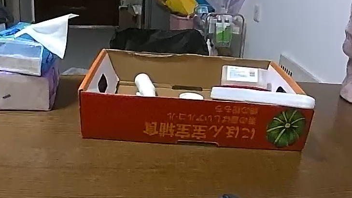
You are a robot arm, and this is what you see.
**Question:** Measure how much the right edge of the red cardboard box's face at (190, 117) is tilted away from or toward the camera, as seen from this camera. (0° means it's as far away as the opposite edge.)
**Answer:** 4° away.

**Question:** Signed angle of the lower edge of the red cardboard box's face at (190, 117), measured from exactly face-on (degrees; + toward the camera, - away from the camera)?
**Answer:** -28

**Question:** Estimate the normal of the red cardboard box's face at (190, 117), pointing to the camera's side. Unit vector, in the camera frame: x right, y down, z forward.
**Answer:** [0.03, 0.43, -0.90]

